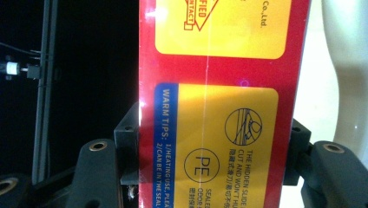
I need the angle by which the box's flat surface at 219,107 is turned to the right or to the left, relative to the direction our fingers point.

left by 2 degrees

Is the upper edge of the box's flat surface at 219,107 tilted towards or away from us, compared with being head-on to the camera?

towards

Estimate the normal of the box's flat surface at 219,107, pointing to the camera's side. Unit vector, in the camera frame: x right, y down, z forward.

(-0.03, 0.22, -0.98)

